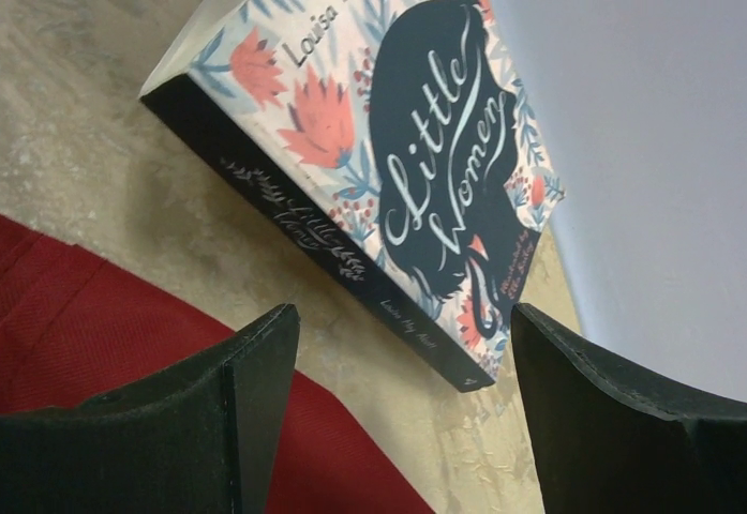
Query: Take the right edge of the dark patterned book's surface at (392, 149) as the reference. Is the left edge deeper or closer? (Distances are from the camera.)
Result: closer
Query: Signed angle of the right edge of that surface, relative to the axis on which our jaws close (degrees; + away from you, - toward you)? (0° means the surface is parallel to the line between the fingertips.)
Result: 51
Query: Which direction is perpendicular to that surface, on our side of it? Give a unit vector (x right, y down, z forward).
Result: [0.73, 0.07, -0.68]
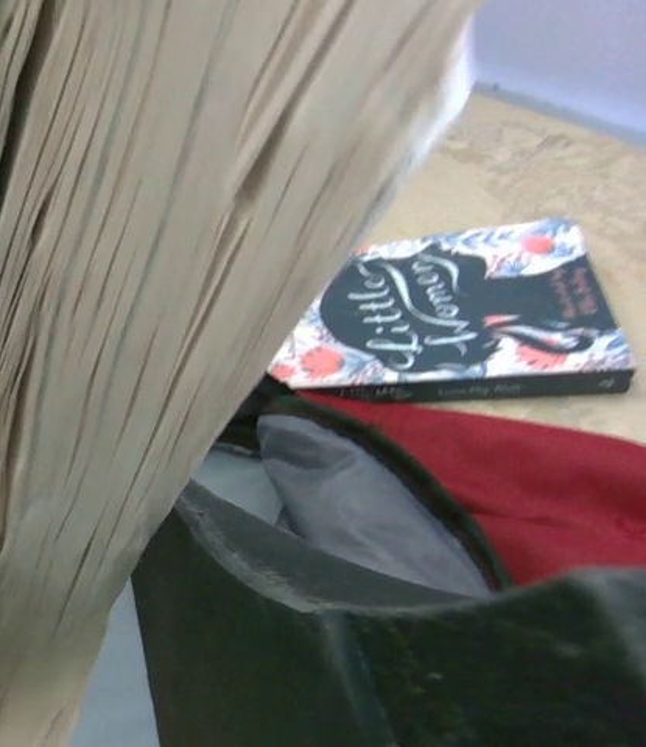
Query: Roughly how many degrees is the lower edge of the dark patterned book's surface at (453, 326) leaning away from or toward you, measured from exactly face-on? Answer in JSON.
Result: {"direction": "toward", "degrees": 43}
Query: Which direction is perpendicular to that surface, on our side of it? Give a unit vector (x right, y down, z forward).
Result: [-0.04, -0.64, -0.76]
